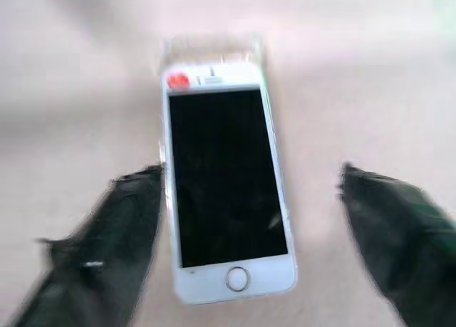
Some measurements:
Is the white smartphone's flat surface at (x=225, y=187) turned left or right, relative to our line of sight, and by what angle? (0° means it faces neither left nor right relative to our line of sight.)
right by 6°
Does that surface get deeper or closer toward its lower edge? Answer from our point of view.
closer
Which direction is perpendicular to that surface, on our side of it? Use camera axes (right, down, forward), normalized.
x=0.12, y=-0.27, z=-0.95
